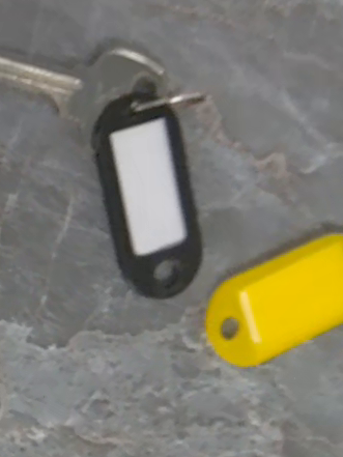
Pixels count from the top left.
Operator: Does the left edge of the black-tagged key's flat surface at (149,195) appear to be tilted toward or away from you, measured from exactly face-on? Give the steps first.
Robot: Normal (right, down, forward): [0.46, 0.11, -0.88]
Result: Toward
